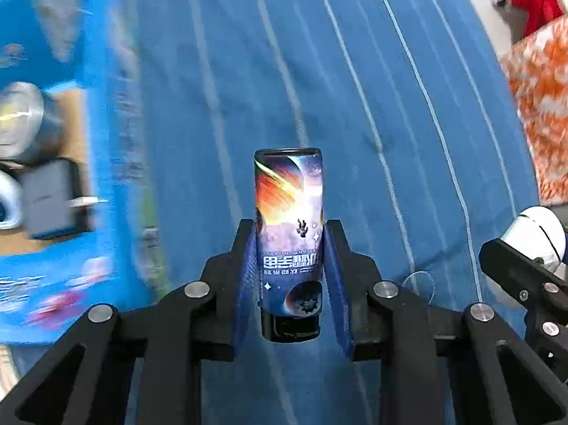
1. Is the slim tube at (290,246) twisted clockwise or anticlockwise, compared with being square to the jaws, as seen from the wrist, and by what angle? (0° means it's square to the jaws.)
Anticlockwise by 2°.
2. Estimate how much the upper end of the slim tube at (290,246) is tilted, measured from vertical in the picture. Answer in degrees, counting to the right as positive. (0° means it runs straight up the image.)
-2
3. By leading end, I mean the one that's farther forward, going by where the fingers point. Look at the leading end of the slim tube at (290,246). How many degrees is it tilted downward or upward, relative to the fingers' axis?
Upward by 71°.
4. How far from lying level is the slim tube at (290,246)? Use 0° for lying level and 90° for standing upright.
11°.
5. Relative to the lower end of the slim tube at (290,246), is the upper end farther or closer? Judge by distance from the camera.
Closer.
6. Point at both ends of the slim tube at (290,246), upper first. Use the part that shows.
(287,148) and (292,343)
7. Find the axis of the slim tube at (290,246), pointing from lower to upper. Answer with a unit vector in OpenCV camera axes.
(-0.03, -0.99, -0.16)
